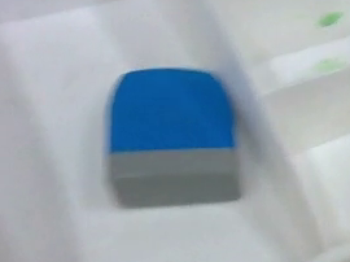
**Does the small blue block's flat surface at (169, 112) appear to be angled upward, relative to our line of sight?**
Yep.

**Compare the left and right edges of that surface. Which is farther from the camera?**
The left edge.

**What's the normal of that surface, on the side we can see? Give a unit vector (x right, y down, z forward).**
[-0.16, -0.60, -0.78]

